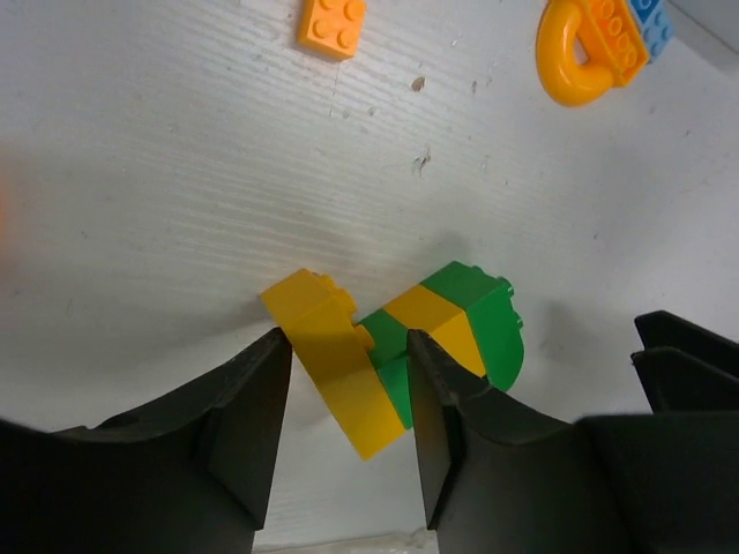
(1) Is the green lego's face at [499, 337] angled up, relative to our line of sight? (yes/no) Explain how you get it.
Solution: Normal (right, down, forward): (0.43, 0.27, -0.86)
Result: no
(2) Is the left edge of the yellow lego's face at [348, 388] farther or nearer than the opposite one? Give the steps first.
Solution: Normal (right, down, forward): (0.37, 0.25, -0.89)
Result: nearer
